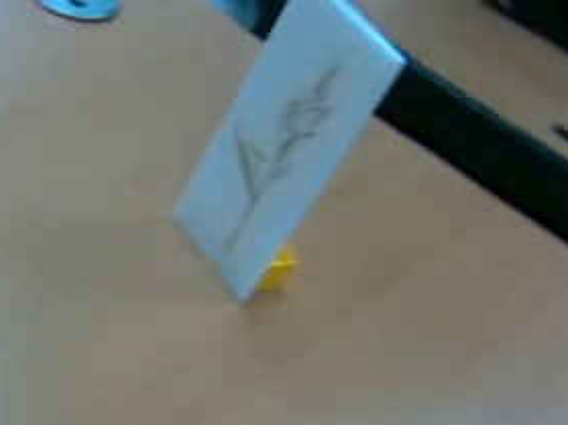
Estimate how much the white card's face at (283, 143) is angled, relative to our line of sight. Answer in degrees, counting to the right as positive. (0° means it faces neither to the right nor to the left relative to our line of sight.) -42
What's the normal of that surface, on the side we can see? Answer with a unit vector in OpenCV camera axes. [-0.67, 0.01, -0.74]
